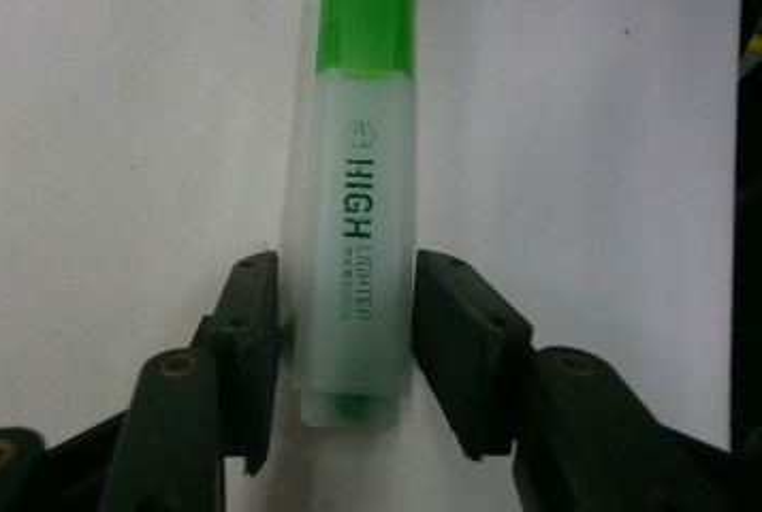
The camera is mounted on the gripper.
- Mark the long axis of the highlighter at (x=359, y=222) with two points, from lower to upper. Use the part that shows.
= (x=349, y=429) and (x=370, y=0)
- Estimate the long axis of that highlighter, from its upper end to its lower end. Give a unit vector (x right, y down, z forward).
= (-0.04, 0.98, -0.22)
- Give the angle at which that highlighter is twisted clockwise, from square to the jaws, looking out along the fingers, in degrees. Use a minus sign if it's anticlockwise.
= 5
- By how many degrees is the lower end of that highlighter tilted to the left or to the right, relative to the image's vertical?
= 3° to the left
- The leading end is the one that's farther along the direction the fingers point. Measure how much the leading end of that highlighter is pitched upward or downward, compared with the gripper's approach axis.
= 60° upward
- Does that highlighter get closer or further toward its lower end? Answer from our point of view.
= closer
